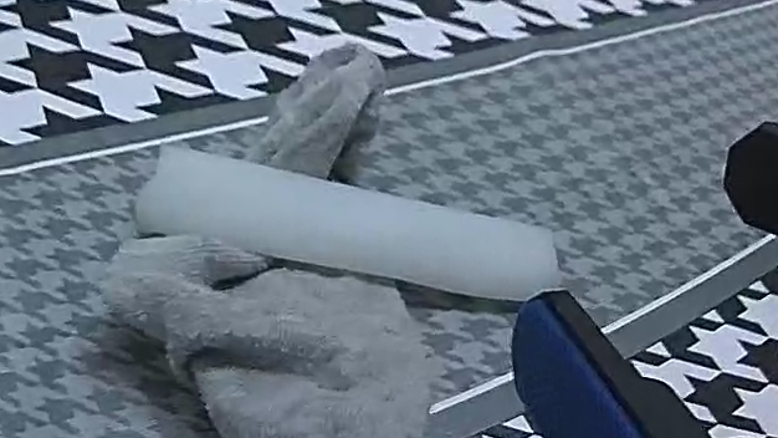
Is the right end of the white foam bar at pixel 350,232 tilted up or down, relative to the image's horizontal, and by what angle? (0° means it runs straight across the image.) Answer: 12 degrees down
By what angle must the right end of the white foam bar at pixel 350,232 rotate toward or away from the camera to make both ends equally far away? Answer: Turn it 14 degrees toward the camera
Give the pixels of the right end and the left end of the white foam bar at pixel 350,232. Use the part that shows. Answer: 560,275 and 141,182
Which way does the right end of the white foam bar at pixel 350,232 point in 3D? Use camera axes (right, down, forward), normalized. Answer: (0.94, 0.21, 0.27)
